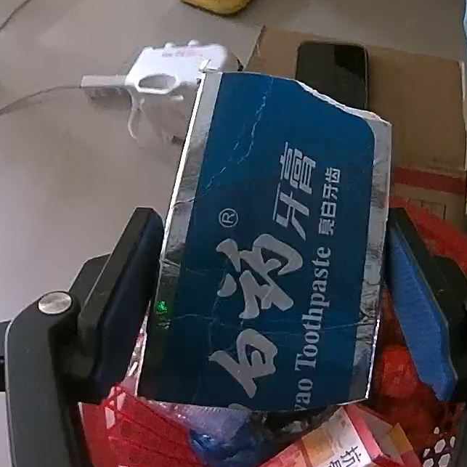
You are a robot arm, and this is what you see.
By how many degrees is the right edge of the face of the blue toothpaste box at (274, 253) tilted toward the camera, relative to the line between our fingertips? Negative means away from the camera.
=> -8
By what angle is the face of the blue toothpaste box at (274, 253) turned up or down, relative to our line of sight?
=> Up by 5 deg.
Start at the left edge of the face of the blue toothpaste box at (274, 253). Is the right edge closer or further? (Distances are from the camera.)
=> Further.
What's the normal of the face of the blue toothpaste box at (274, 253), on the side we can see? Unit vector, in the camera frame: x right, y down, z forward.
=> x=0.09, y=-0.13, z=-0.99
